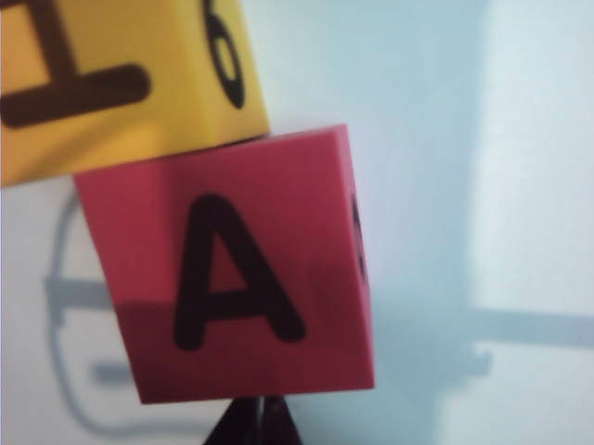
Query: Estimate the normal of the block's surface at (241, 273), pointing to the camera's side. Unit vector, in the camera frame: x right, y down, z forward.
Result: (-0.11, 0.24, -0.96)
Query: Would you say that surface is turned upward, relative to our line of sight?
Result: No
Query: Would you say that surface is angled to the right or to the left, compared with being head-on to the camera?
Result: Left
